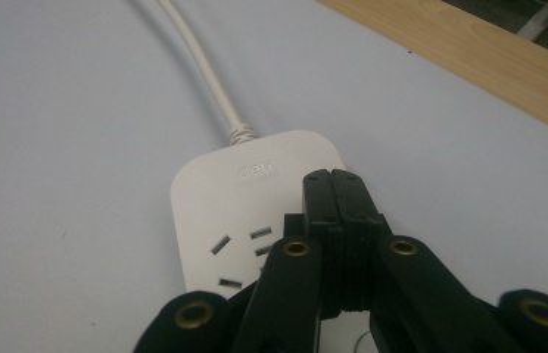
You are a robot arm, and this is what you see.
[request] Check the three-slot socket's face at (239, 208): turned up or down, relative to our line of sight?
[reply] up
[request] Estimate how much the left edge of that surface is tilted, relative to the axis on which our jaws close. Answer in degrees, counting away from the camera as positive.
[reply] 0
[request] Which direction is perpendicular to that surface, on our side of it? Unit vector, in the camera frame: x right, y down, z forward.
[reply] (-0.04, -0.49, -0.87)
